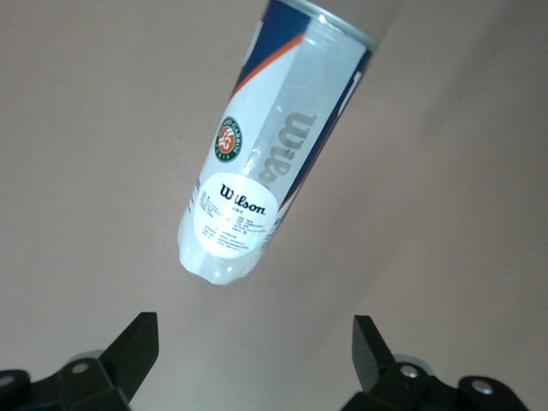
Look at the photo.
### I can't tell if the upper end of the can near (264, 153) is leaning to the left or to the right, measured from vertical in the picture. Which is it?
right

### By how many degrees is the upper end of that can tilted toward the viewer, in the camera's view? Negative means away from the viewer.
21

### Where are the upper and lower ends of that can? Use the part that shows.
(333, 14) and (203, 278)

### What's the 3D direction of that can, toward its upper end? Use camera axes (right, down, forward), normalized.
[0.44, -0.80, -0.42]

